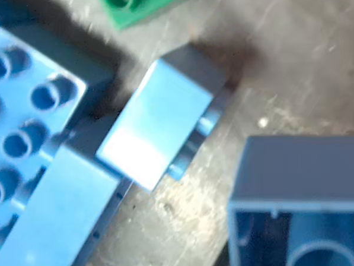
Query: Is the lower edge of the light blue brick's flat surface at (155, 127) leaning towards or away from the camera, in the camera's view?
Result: Away.
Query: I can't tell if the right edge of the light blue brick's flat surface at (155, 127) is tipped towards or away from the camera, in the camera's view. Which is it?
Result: Towards.
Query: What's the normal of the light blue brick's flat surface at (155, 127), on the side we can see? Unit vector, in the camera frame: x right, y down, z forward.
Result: [-0.27, 0.30, -0.92]
